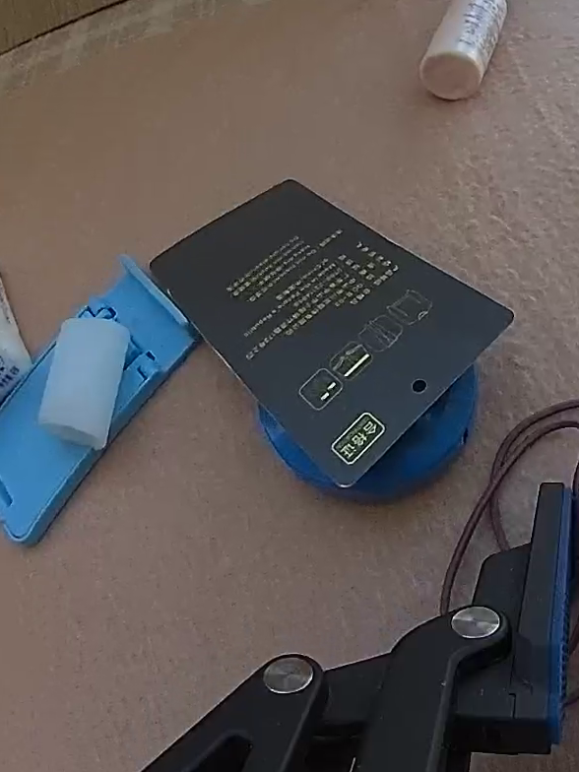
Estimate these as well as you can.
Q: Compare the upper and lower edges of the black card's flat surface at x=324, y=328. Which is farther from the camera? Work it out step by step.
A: Normal (right, down, forward): (-0.36, -0.53, -0.77)
Result: Upper
